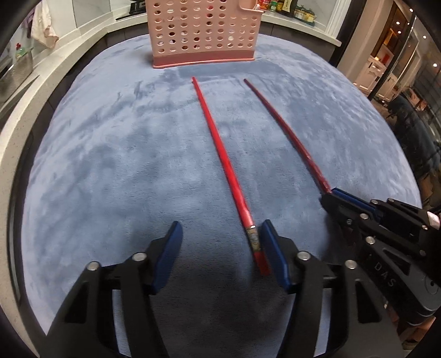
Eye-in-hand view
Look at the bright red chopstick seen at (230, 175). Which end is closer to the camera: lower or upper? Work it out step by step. Ends: upper (192, 77); lower (266, 275)
Axis, lower to upper (right, down, forward): [-0.30, -0.87, 0.39]
Result: the lower end
